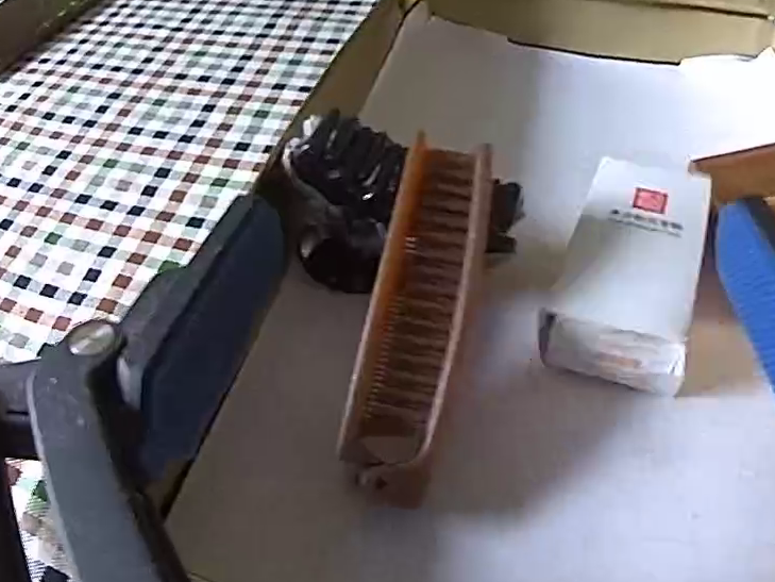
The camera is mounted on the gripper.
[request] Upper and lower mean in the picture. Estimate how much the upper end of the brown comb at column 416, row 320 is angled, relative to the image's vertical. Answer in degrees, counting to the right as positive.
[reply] 13
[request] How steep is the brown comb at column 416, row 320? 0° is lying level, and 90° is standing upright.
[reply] 23 degrees
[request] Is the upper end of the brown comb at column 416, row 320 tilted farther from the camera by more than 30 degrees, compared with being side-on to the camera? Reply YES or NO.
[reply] NO
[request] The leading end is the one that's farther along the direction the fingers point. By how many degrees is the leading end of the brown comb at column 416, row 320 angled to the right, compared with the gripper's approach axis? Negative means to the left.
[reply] 12
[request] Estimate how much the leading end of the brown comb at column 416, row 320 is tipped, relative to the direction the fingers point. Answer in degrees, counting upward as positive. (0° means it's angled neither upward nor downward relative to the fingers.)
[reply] 35
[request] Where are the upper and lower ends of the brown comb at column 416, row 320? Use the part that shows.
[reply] column 458, row 139 and column 375, row 499
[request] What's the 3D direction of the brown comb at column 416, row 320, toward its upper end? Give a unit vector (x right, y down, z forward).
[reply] (0.24, -0.94, 0.25)
